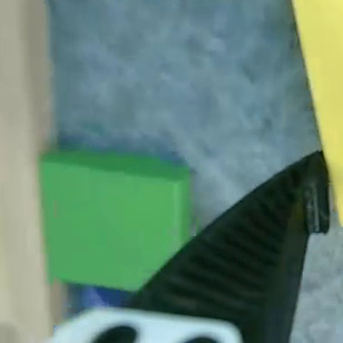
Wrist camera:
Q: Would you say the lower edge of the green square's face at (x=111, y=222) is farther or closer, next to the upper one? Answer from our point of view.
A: Farther.
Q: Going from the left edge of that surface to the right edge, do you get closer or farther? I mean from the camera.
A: Closer.
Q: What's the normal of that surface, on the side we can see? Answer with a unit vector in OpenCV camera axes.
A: x=-0.37, y=0.46, z=-0.81
